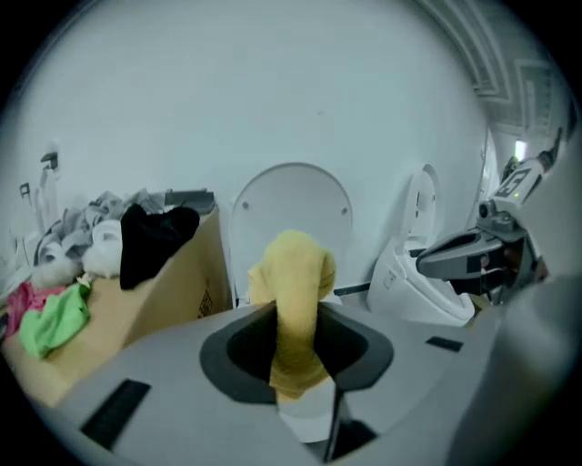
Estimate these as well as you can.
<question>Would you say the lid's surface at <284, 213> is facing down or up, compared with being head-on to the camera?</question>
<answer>Down.</answer>
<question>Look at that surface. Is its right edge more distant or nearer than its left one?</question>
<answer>More distant.</answer>
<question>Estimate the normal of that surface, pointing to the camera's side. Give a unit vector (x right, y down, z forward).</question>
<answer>[0.21, 0.34, -0.92]</answer>
